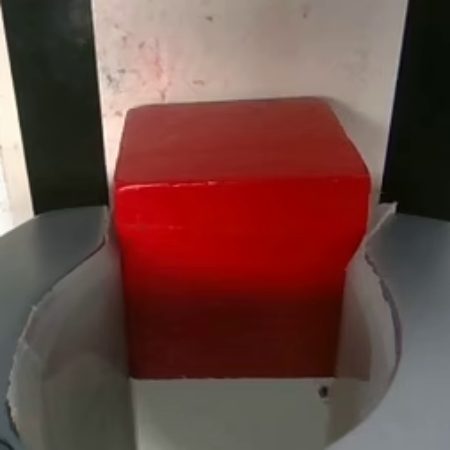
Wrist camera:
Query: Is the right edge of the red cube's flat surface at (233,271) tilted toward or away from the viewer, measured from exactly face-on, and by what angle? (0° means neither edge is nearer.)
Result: Away by 3 degrees
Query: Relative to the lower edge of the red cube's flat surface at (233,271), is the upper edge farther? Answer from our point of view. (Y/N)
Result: N
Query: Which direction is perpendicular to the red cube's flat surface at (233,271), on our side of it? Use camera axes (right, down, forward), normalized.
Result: (0.03, 0.37, -0.93)
